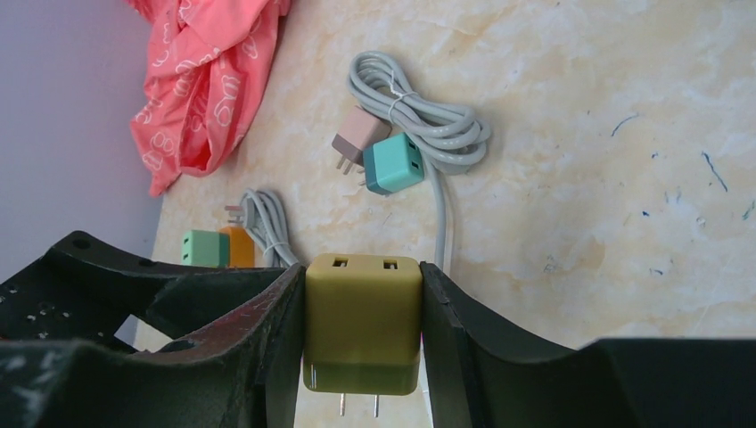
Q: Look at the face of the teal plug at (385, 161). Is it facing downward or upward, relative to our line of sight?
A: upward
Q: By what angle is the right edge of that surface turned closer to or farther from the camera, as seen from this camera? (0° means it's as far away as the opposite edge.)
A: closer to the camera by 38 deg
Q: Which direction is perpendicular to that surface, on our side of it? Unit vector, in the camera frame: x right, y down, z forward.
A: x=-0.60, y=-0.19, z=-0.77
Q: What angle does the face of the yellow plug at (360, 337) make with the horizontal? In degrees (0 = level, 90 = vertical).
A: 44 deg
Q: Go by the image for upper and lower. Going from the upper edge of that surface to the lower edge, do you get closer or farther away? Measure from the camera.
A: farther away
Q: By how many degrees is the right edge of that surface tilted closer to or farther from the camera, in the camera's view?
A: closer to the camera by 4 deg
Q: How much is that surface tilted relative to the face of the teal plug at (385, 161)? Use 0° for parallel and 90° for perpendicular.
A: 43 deg
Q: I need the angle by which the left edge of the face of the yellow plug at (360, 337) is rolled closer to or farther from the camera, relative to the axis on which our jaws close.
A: farther from the camera by 1 deg
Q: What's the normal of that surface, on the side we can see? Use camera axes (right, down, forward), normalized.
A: x=-0.02, y=0.19, z=-0.98
